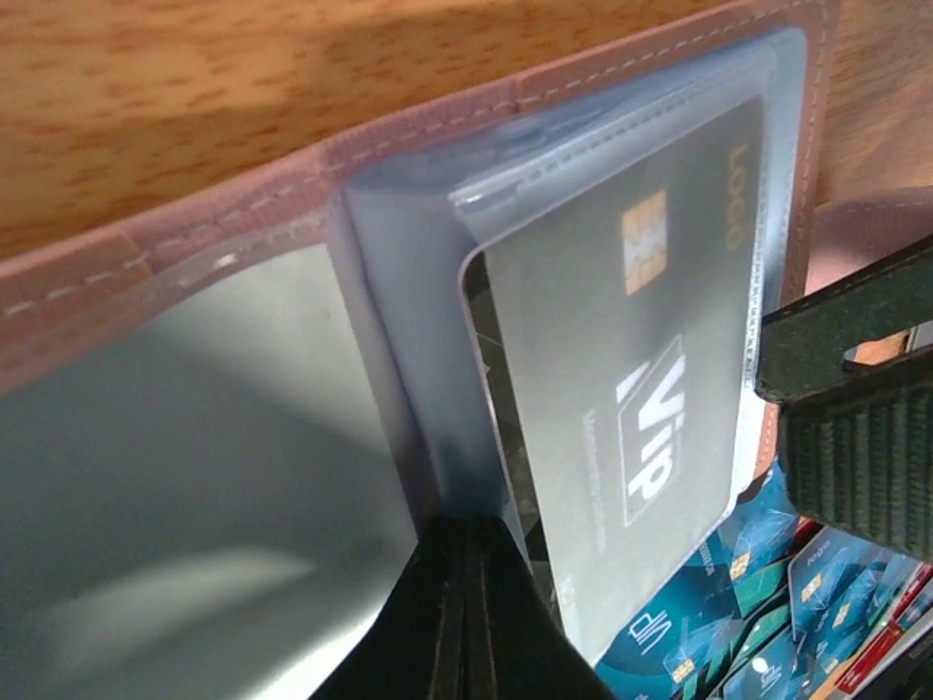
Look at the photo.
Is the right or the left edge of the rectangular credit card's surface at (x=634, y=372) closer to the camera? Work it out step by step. Normal (right, down, forward): x=0.52, y=0.39, z=-0.76
Result: left
